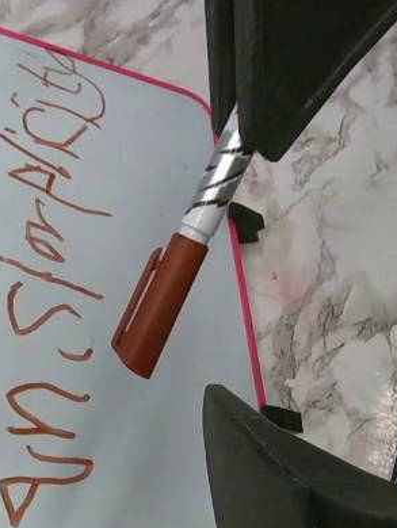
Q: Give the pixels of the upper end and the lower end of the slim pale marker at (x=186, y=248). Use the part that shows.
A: (x=252, y=116) and (x=126, y=369)
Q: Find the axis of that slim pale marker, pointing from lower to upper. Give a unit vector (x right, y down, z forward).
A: [0.44, -0.90, -0.01]
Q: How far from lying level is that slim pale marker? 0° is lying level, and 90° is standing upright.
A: 29 degrees
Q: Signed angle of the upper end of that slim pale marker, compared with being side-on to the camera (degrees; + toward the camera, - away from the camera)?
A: 0
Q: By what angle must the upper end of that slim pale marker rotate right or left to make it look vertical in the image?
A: Turn it left by 26 degrees
